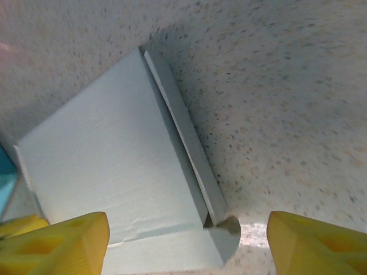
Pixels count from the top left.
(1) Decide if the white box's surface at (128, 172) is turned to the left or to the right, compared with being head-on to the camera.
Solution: Left.
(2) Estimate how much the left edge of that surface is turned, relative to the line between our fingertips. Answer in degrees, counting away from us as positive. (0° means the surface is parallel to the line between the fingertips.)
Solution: 28
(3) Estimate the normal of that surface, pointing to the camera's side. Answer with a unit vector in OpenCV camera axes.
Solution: x=-0.48, y=0.06, z=-0.88
